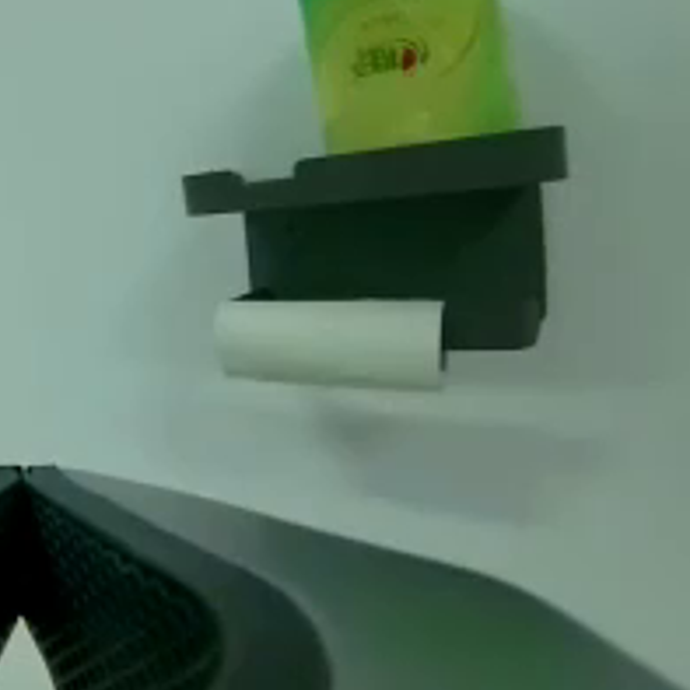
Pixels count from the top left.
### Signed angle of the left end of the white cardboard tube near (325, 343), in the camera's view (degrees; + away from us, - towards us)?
21

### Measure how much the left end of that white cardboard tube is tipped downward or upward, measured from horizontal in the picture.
1 degree up

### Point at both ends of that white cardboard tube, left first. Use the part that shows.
(214, 339) and (443, 343)

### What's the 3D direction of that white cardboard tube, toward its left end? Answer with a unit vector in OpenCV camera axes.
x=-0.95, y=-0.01, z=0.31

